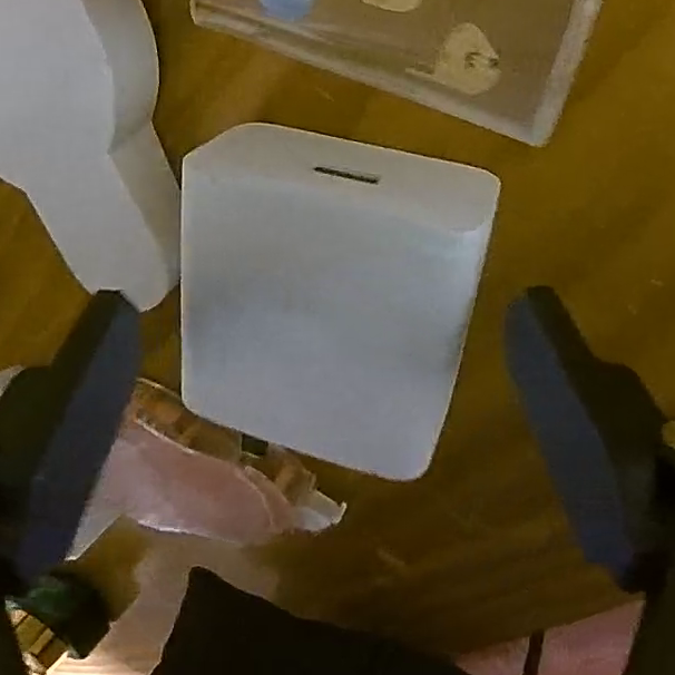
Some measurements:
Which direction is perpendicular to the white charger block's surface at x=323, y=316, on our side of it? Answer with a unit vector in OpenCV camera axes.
(-0.29, 0.51, -0.81)

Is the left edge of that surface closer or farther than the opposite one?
Farther

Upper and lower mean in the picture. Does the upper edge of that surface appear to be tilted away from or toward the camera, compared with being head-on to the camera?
Toward

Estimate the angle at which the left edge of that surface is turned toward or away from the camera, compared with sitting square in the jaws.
Away by 18 deg

